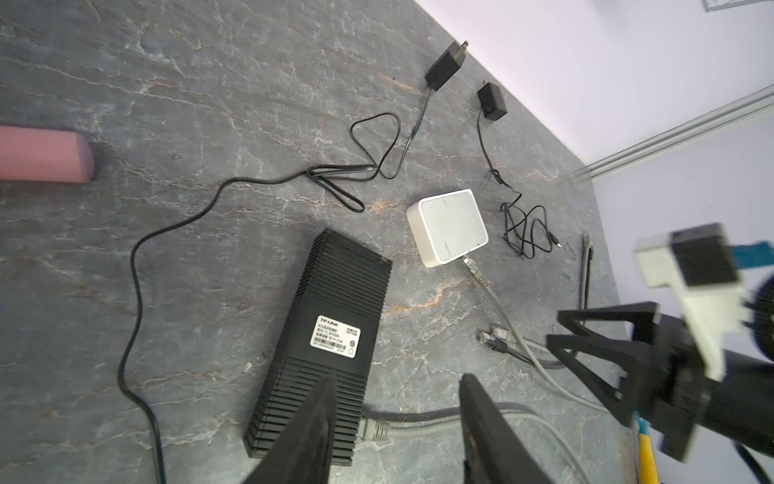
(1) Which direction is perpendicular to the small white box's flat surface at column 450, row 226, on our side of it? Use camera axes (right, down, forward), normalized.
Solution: x=0.56, y=-0.26, z=-0.78
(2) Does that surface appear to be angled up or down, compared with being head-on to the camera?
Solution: up
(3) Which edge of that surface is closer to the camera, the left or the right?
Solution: left
